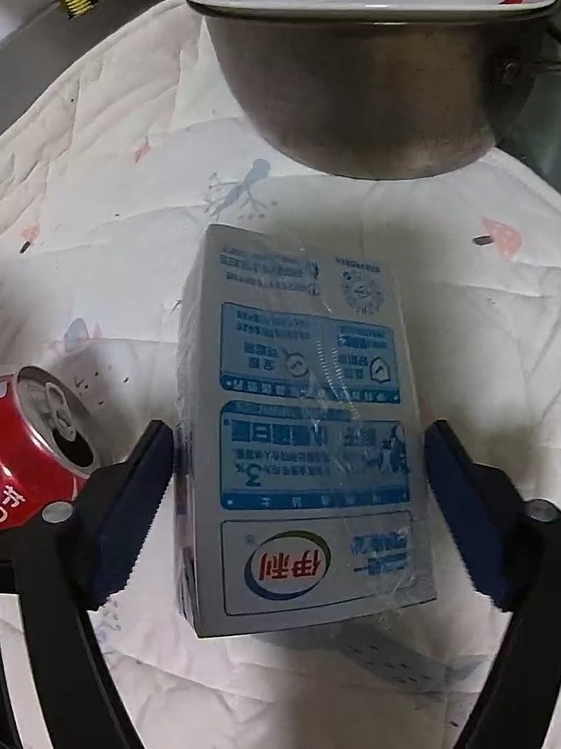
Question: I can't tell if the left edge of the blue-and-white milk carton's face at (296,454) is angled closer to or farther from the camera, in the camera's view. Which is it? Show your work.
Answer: Normal (right, down, forward): (0.33, -0.26, -0.91)
Result: Closer to the camera

